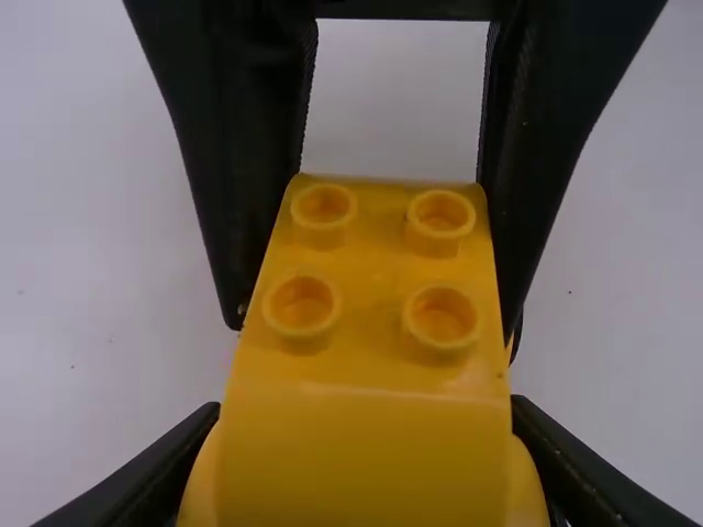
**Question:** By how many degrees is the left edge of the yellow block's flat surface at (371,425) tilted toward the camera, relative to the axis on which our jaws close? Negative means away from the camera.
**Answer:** -2

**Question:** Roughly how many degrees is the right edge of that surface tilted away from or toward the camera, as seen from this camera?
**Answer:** 1° toward the camera

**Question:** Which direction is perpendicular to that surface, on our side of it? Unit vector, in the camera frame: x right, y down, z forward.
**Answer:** x=-0.06, y=-0.36, z=-0.93

